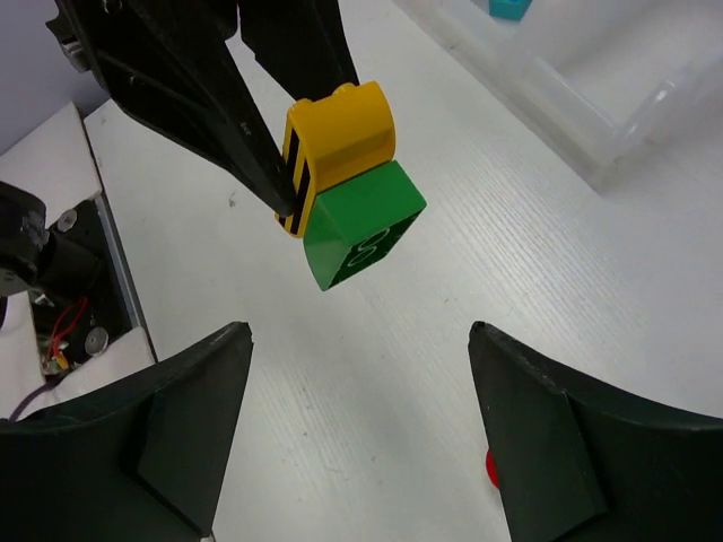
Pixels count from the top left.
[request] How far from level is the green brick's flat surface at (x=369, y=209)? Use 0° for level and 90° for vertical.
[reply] 35 deg
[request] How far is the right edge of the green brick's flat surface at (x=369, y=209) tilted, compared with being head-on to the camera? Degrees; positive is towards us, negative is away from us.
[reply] -18
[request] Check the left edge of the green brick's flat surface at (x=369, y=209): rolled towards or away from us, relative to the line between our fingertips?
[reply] Towards
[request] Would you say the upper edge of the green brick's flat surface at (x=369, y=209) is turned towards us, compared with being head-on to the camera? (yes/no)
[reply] No
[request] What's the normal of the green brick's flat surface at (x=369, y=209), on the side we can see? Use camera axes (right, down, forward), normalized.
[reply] x=0.27, y=-0.21, z=-0.94
